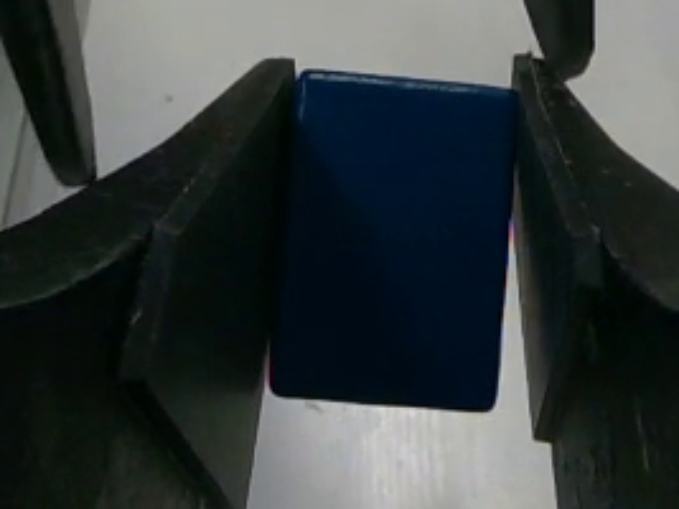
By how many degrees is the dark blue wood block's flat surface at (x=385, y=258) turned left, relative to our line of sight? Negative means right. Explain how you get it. Normal (right, down, forward): (-0.05, 0.18, -0.98)
Result: 0
